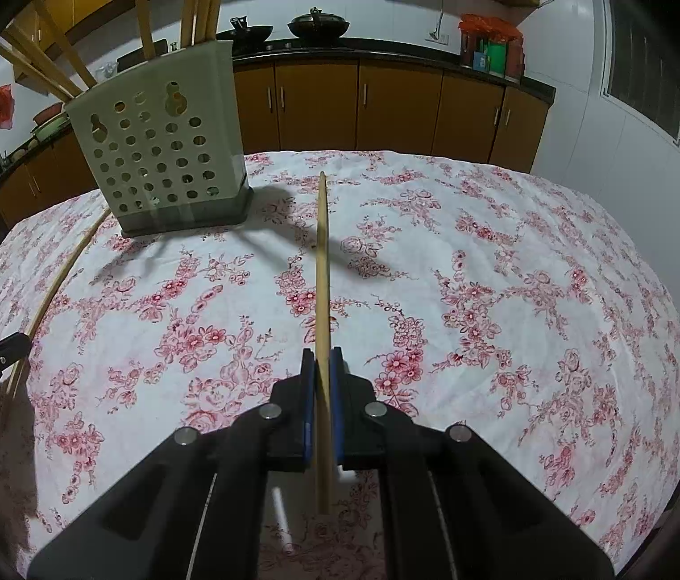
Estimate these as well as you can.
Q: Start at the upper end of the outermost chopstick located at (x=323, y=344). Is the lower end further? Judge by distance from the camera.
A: No.
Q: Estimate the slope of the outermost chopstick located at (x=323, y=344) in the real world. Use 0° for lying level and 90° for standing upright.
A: 1°.
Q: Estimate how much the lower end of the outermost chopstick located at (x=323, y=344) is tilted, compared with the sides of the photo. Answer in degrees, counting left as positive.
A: 0
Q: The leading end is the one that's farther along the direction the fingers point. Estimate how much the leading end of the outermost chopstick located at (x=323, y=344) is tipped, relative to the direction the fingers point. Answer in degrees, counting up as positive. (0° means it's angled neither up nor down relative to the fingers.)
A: 34
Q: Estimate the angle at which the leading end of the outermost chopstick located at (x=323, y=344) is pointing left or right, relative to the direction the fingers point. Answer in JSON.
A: {"direction": "none", "degrees": 0}
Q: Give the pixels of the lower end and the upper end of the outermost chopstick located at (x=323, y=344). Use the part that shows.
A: (x=323, y=514) and (x=322, y=171)
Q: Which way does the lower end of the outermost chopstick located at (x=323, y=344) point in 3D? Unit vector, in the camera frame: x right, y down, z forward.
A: (0.04, 0.75, -0.66)
